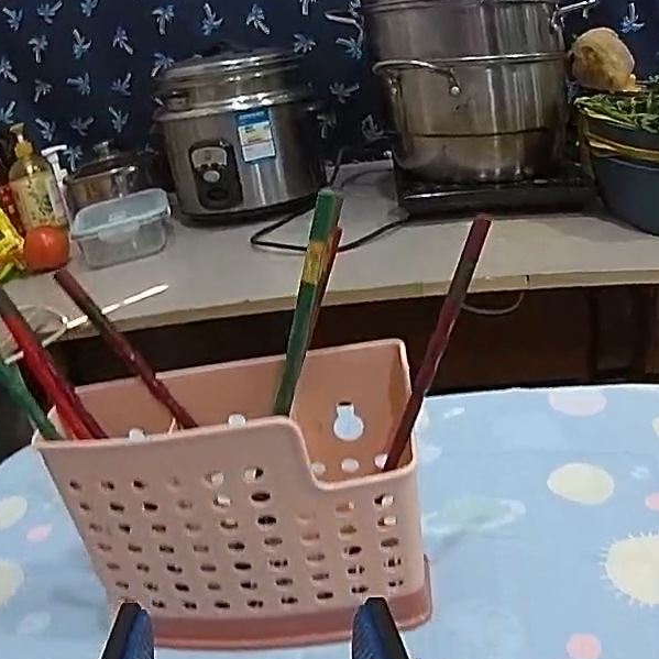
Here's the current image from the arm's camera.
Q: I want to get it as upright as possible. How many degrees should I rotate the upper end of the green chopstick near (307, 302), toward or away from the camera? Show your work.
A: Ends: upper (331, 188); lower (282, 417)
Axis, lower to upper (right, down, forward): [0.21, -0.90, -0.38]
Up: [-0.16, -0.90, -0.40]
Result: turn it away from the camera by 1°
